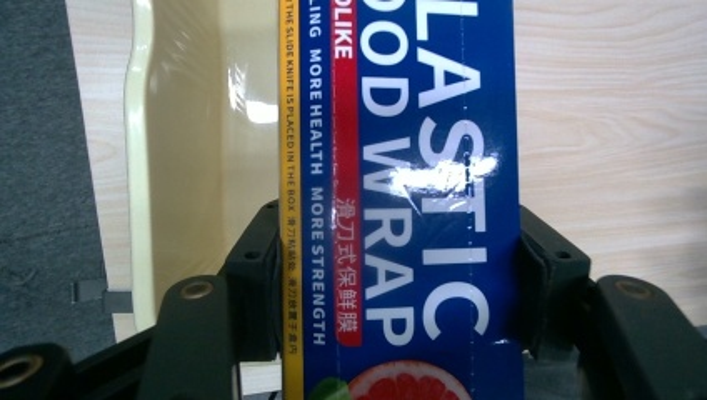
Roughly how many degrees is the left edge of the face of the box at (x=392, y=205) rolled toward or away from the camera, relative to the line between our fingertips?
5 deg toward the camera
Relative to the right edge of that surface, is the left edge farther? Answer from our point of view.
nope
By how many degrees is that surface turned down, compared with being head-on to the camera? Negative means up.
-3
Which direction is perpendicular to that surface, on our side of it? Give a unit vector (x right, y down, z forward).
[0.08, -0.06, -0.99]
